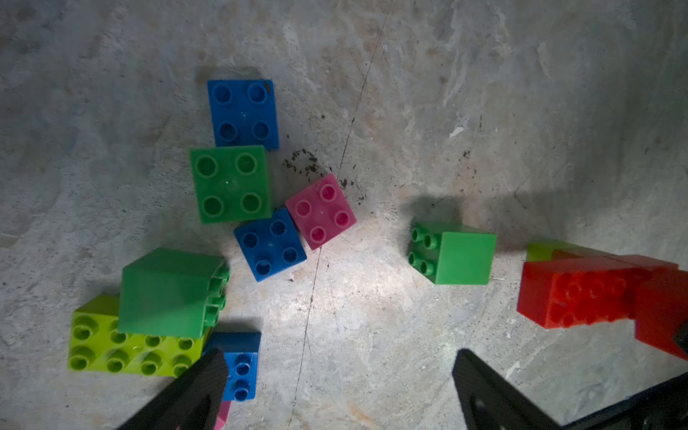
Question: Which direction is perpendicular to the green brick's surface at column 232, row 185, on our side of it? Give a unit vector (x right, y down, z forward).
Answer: (0.19, 0.16, -0.97)

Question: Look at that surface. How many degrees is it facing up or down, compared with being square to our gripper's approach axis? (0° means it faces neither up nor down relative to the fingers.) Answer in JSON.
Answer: {"direction": "up", "degrees": 16}

